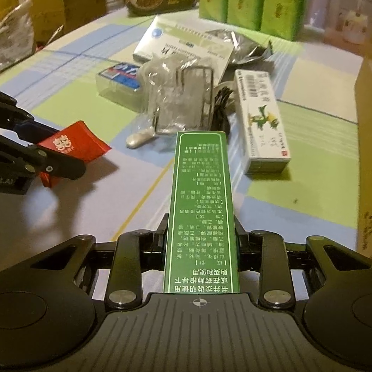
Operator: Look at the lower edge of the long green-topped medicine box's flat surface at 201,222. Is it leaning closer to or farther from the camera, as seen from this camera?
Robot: closer
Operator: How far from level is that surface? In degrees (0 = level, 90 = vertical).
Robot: 3°
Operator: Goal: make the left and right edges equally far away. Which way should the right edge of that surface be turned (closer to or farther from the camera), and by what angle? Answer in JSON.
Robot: {"turn": "none", "degrees": 0}
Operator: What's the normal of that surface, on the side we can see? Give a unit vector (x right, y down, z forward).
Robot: [-0.05, -0.64, -0.77]
